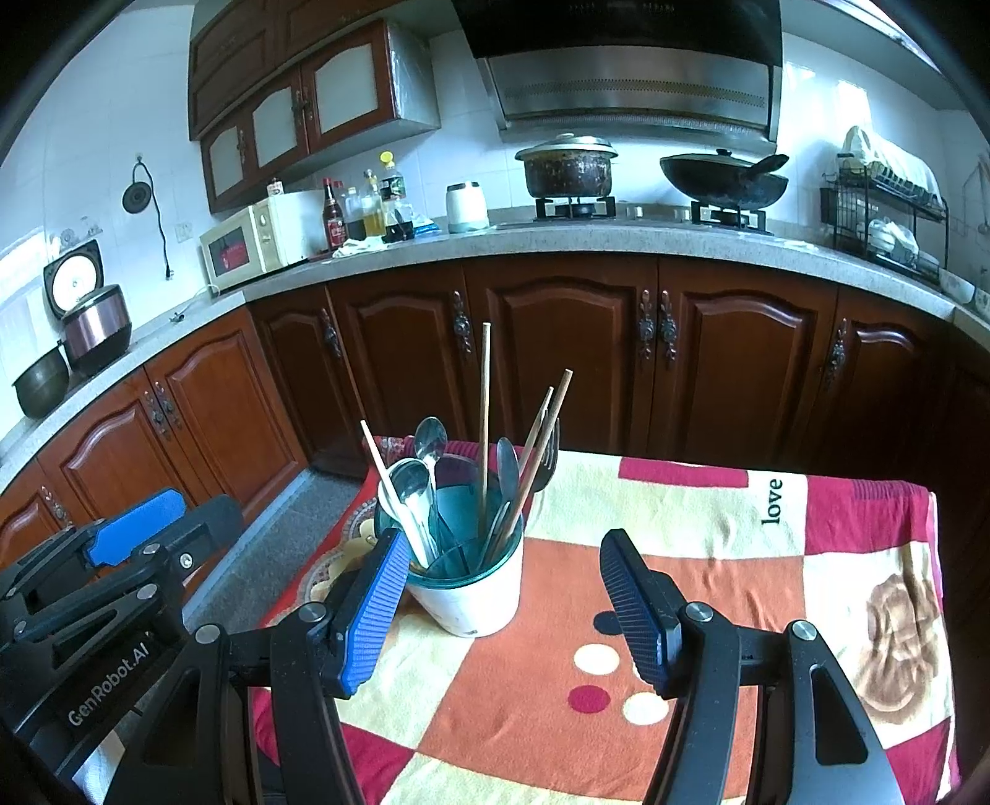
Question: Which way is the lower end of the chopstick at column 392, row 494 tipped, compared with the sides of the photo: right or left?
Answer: Right

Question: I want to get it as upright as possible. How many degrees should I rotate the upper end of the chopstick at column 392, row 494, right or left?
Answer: Turn it 2° right

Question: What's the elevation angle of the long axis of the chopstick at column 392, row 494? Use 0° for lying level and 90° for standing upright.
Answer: 70°

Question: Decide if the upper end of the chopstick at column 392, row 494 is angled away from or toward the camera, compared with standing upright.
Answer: Away

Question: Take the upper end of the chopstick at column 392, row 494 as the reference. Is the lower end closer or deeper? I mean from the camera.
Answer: Deeper

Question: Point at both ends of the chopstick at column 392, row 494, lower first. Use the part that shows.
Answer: column 427, row 567 and column 360, row 420

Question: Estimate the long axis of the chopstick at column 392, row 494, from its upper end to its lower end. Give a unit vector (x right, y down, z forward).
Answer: [0.31, 0.93, 0.19]

